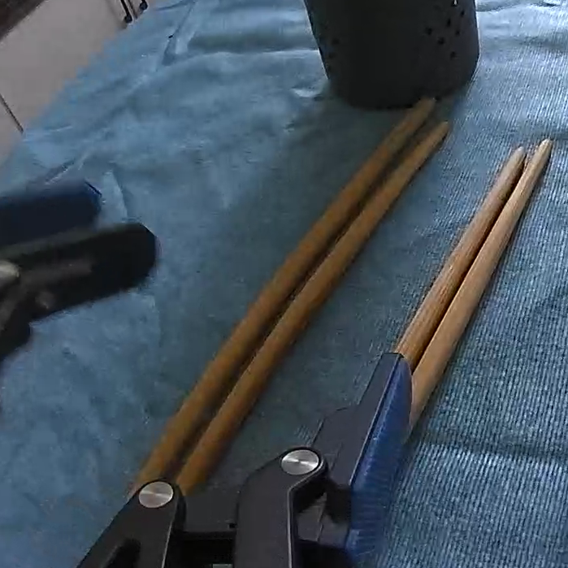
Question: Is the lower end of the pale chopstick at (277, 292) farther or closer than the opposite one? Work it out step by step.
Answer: Ends: lower (145, 495); upper (432, 100)
Axis, upper to lower (right, down, forward): (-0.59, 0.77, -0.23)
Result: Closer.

